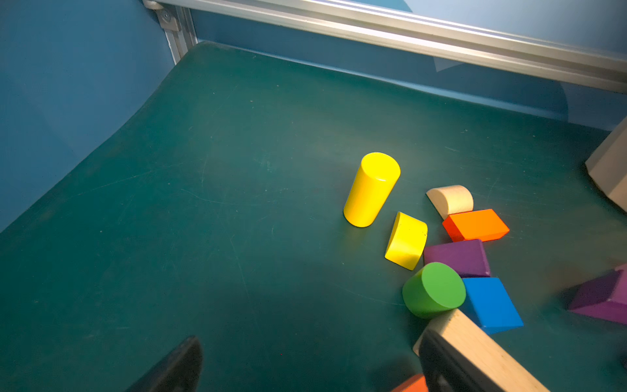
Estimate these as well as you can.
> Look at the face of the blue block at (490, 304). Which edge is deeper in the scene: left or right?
Right.
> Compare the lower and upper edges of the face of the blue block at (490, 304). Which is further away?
Upper.
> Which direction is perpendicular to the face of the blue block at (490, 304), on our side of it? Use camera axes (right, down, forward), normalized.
(0.09, -0.62, -0.78)
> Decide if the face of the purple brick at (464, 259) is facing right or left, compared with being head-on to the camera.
Left.
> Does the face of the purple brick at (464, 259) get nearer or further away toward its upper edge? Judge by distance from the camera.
Further away.
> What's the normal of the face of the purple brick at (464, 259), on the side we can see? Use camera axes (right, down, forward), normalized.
(-0.58, -0.63, -0.52)
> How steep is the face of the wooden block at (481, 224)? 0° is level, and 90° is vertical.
2 degrees.
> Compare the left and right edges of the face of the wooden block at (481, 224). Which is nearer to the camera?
Left.
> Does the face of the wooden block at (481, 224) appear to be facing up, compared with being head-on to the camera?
Yes.
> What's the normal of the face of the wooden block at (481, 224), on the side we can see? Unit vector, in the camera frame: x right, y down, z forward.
(0.09, -0.63, -0.77)
